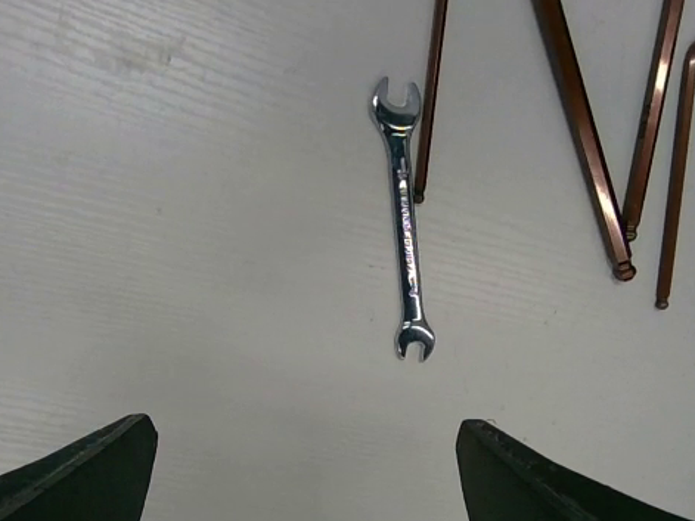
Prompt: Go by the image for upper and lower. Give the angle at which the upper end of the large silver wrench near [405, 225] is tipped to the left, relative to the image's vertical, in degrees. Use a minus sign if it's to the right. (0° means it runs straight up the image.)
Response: 5

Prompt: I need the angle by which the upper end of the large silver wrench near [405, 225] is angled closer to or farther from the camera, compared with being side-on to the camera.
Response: Closer to the camera by 3 degrees

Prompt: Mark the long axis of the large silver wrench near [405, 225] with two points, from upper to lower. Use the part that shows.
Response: [393, 77] and [417, 361]

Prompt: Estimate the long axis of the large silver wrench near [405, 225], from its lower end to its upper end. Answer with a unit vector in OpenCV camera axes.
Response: (-0.11, -0.99, -0.10)

